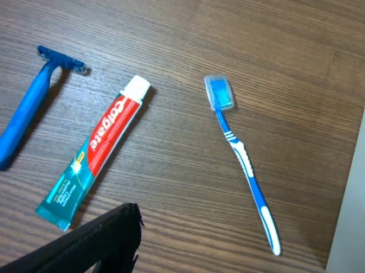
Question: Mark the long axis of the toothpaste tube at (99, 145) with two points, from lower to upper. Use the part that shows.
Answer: (48, 225) and (142, 77)

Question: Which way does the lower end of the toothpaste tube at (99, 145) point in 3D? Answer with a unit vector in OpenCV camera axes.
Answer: (-0.47, 0.88, 0.01)

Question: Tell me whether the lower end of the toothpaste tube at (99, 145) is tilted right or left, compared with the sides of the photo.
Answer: left

